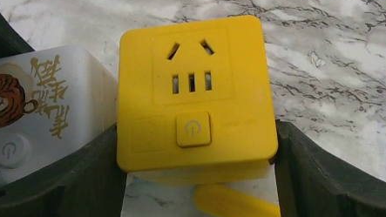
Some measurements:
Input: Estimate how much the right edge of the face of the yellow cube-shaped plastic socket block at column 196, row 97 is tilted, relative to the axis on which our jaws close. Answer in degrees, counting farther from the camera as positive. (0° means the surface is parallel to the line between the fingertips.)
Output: -6
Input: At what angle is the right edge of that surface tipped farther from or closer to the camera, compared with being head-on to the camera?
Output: closer to the camera by 11°
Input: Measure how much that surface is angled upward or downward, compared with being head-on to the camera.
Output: upward by 17°
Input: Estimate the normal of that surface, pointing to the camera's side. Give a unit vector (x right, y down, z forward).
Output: x=-0.19, y=-0.25, z=-0.95
